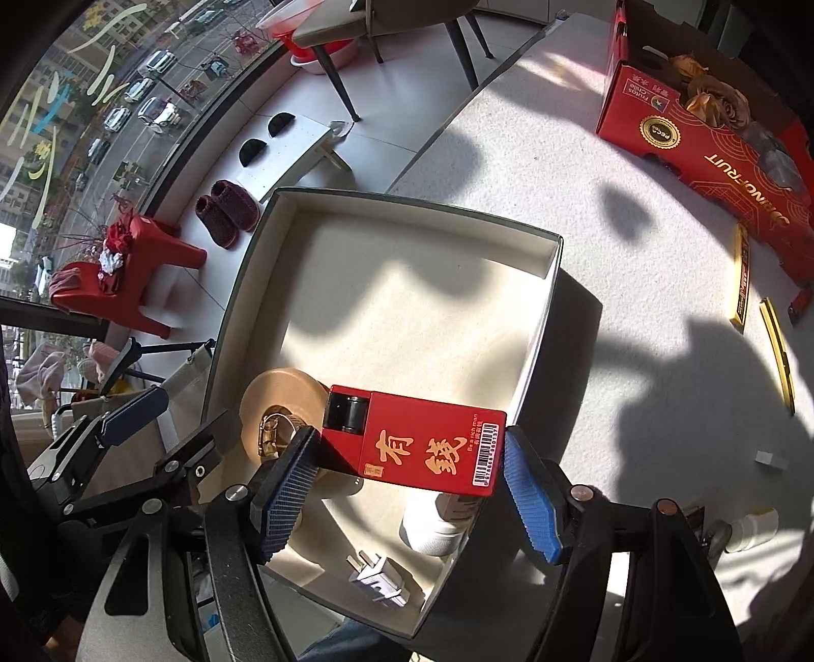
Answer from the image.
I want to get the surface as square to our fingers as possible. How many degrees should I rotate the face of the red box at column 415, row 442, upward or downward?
Turn it downward by 26 deg

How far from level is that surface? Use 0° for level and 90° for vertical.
11 deg

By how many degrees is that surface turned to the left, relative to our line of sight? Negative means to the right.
1

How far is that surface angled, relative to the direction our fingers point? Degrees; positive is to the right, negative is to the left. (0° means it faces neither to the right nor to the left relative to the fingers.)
-2

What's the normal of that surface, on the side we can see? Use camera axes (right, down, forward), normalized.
[-0.04, -0.24, -0.97]

